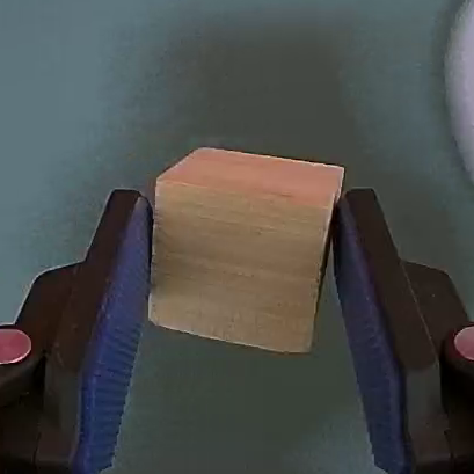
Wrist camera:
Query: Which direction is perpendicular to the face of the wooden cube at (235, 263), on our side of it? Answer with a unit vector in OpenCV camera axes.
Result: [-0.28, 0.43, -0.86]
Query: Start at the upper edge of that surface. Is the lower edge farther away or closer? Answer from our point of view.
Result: Farther away.
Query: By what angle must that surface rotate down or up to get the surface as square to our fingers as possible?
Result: Turn it down by 5°.
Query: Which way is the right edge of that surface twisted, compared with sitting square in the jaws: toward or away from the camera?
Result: Toward the camera.
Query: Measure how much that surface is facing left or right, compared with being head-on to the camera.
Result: Left by 19°.
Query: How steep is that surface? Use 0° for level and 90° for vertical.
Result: 59°.
